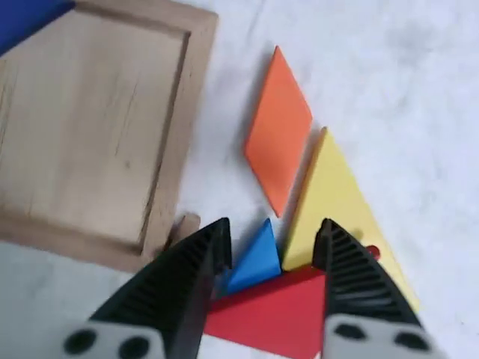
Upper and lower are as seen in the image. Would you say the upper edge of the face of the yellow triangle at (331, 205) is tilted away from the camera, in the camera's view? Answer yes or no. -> No
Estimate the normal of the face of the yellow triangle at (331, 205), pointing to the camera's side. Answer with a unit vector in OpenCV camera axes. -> [0.02, 0.07, -1.00]
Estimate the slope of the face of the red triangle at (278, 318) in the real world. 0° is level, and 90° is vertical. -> 13°
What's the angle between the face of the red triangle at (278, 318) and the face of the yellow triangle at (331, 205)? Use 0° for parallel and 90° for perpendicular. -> 17°
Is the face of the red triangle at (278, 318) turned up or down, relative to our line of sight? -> Down
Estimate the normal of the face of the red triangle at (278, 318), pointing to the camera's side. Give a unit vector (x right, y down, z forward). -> [0.04, 0.35, -0.93]
